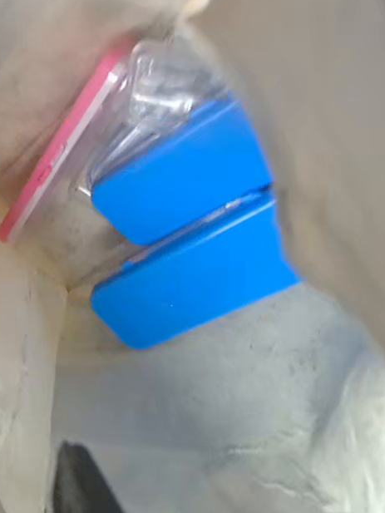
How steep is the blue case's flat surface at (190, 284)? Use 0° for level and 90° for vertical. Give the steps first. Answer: Normal (right, down, forward): [-0.10, 0.54, -0.84]
Up: [-0.40, -0.01, -0.92]
Result: 37 deg
